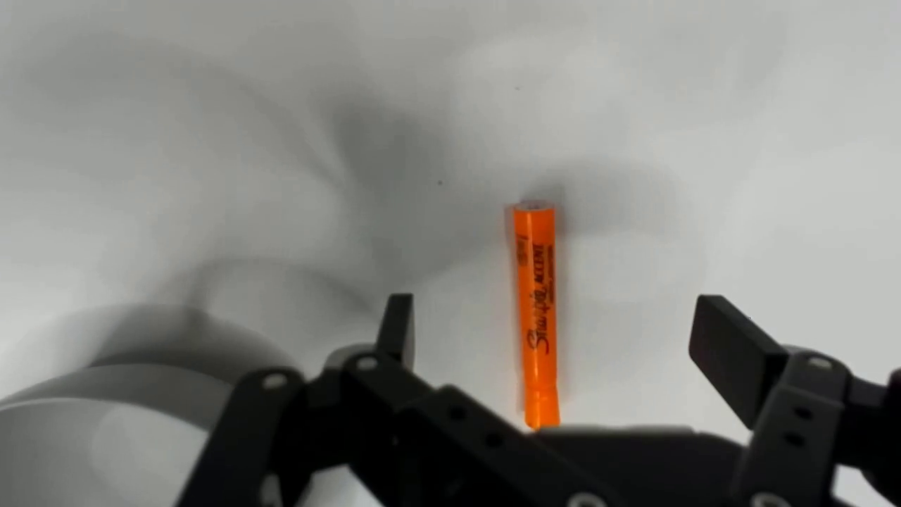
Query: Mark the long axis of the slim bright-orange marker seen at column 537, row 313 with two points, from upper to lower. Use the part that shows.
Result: column 533, row 203 and column 541, row 429
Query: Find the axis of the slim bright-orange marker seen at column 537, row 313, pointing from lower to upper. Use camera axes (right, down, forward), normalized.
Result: [-0.09, -0.93, -0.36]
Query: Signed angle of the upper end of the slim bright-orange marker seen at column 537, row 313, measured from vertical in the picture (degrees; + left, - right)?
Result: 2
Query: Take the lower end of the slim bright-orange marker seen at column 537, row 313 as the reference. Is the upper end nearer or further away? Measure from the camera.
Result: nearer
